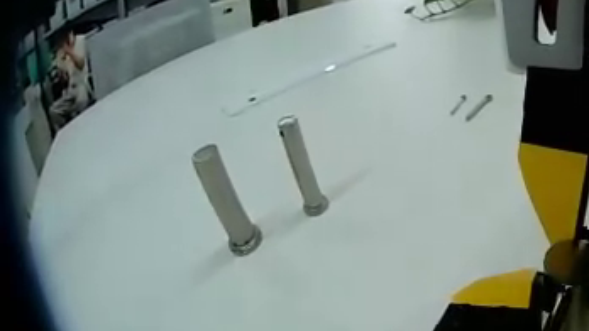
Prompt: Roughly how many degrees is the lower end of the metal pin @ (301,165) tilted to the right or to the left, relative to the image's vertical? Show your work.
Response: Ends: lower (320,214); upper (286,116)
Result: 19 deg right.

